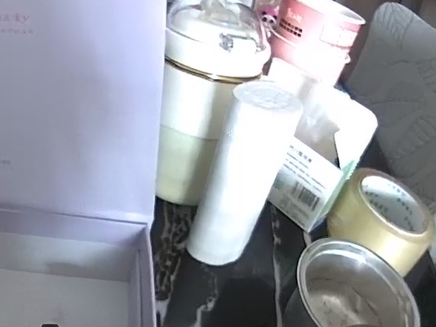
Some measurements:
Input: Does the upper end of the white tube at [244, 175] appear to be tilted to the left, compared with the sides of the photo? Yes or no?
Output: No.
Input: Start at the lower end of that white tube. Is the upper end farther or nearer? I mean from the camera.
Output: Nearer.
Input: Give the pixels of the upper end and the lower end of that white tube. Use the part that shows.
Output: [275, 84] and [209, 265]
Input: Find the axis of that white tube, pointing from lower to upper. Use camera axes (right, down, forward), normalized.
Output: [0.26, -0.81, -0.53]
